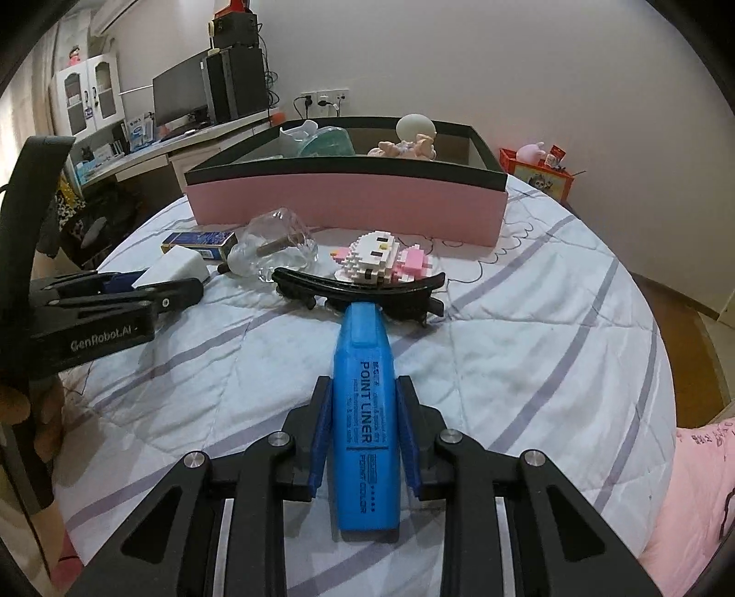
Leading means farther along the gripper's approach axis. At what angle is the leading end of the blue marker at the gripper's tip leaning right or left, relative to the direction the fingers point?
4 degrees left.

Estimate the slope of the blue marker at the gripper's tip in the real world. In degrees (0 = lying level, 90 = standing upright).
4 degrees.

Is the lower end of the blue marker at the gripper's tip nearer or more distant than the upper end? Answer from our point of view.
Nearer.

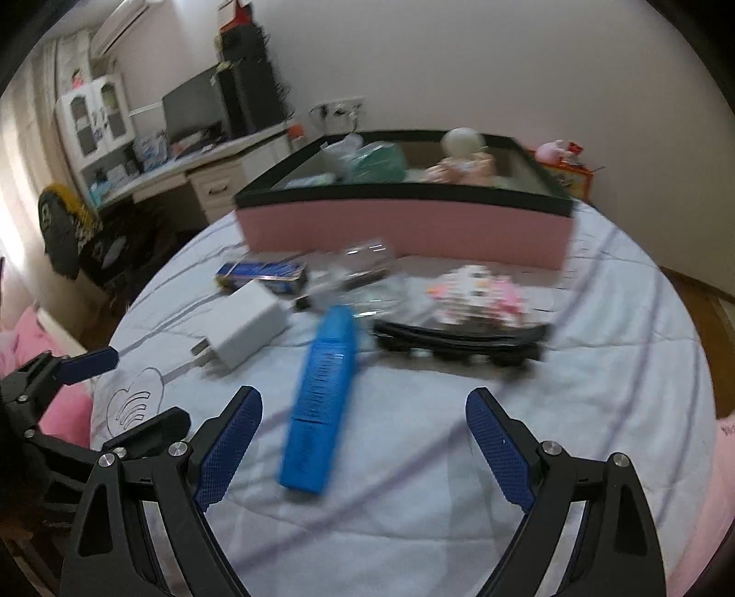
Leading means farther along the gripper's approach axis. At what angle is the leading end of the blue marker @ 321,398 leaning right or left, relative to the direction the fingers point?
11 degrees right.

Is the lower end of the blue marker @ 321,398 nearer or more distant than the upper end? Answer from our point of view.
Nearer.

